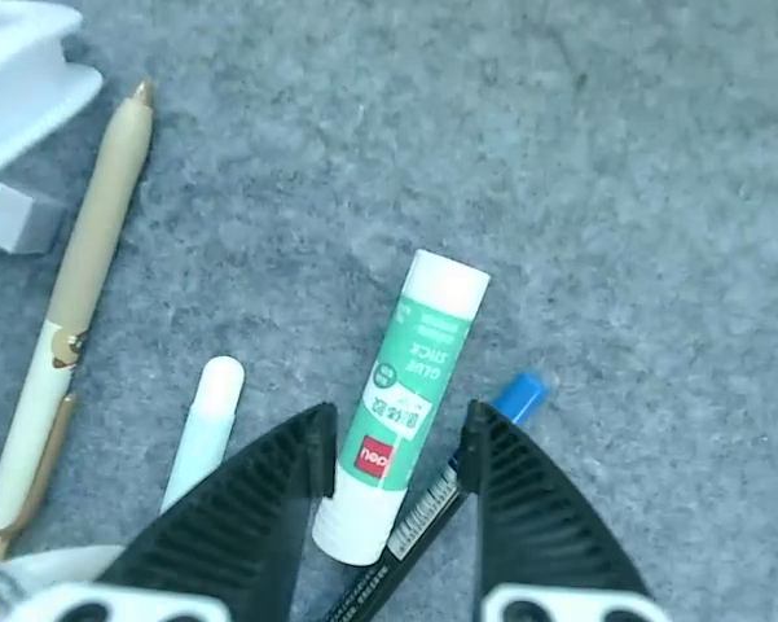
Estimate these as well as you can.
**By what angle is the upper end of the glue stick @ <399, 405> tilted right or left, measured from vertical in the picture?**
right by 21 degrees

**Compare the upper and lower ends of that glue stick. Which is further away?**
the lower end

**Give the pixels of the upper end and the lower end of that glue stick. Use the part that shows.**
<454, 261> and <339, 562>

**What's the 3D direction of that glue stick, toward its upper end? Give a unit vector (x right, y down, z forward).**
(0.35, -0.93, -0.11)

